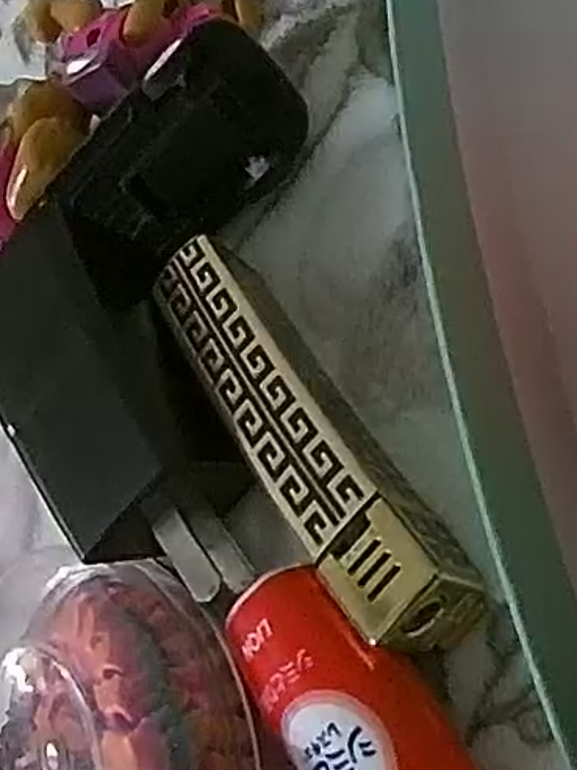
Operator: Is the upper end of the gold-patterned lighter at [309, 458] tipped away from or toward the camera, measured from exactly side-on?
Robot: away
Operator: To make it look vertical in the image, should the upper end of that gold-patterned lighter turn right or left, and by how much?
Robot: turn it 34 degrees right
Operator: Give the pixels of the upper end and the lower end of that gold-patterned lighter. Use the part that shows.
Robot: [181, 247] and [459, 656]
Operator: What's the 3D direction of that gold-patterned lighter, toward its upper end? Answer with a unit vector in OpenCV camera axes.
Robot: (-0.48, -0.66, 0.58)
